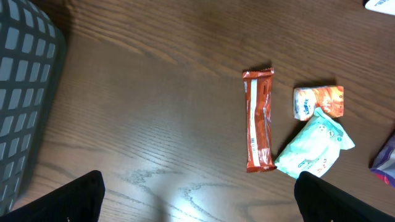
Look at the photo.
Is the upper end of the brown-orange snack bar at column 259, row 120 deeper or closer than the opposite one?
Closer
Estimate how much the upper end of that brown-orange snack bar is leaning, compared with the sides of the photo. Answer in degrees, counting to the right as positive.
0
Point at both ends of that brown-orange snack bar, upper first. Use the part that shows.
column 258, row 68 and column 259, row 173
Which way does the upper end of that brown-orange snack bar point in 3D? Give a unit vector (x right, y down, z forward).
[-0.05, -0.99, -0.14]
